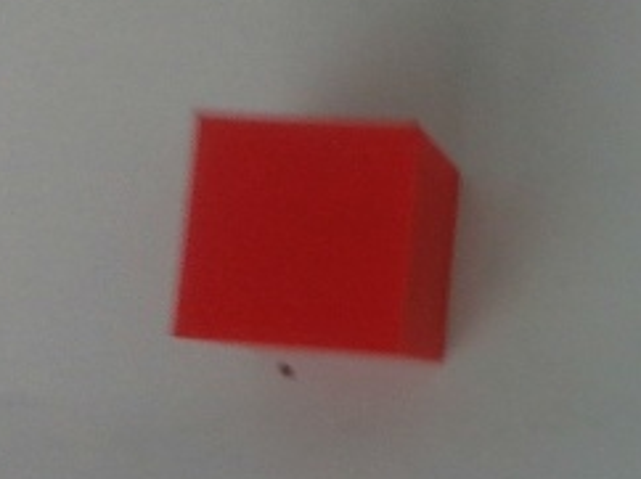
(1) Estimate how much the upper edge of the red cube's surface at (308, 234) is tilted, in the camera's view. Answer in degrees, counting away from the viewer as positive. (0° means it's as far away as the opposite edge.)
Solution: 6
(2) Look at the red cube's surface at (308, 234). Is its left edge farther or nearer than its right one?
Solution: farther
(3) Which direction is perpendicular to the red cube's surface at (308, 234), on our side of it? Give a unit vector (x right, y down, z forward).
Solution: [-0.29, -0.10, -0.95]
